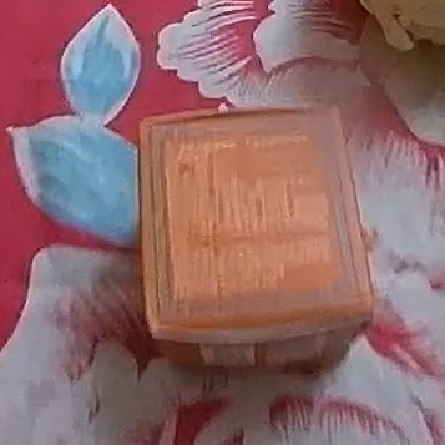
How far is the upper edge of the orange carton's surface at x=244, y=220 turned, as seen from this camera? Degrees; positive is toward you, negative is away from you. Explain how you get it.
Normal (right, down, forward): (-0.03, -0.33, -0.95)
Result: -19

